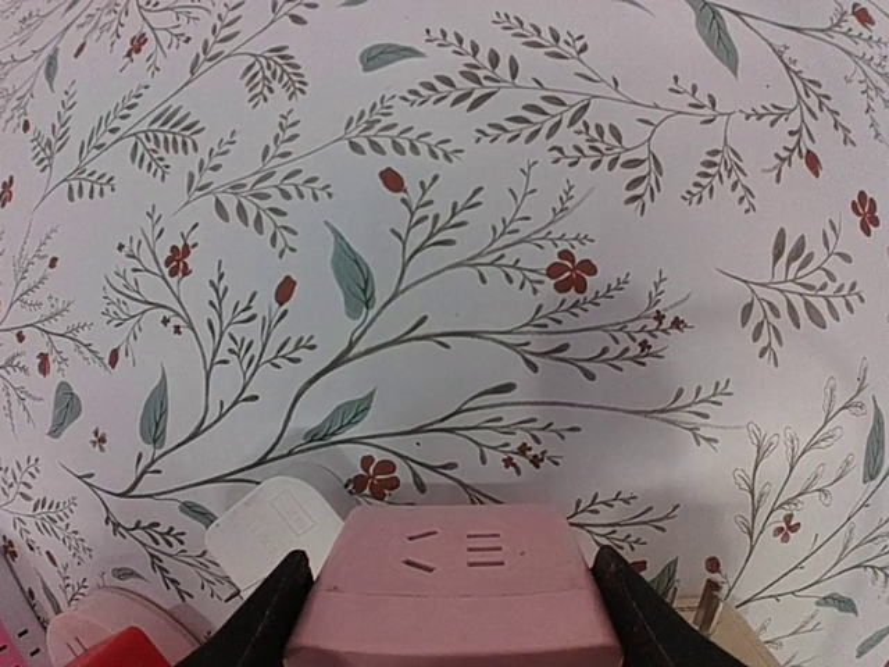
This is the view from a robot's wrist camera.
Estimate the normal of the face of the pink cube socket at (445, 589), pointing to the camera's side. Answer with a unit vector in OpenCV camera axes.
x=-0.02, y=-0.99, z=-0.10
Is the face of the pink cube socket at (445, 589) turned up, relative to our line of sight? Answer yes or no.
yes
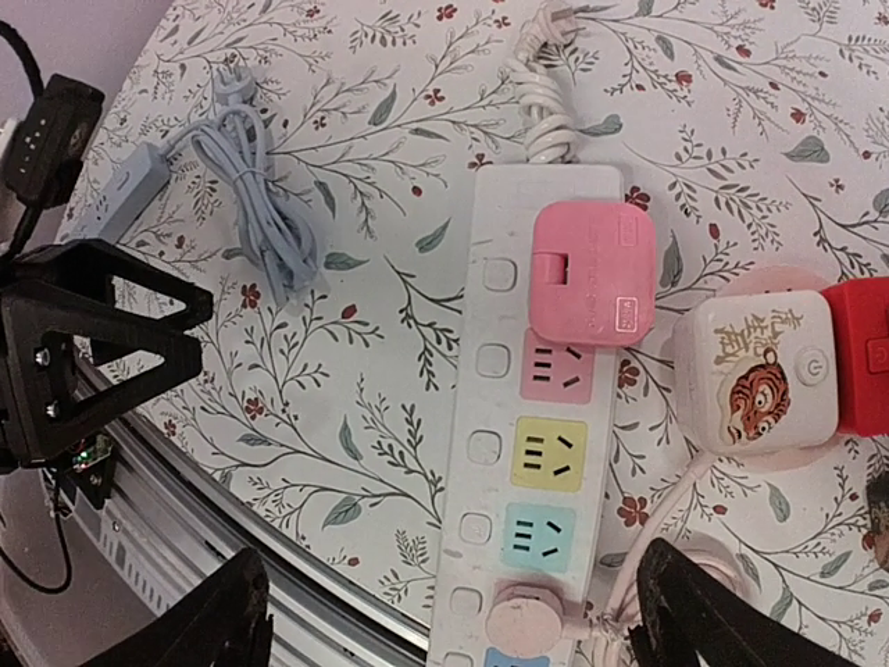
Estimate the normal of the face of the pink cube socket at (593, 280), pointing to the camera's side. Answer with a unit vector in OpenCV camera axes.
x=-0.36, y=-0.13, z=-0.92
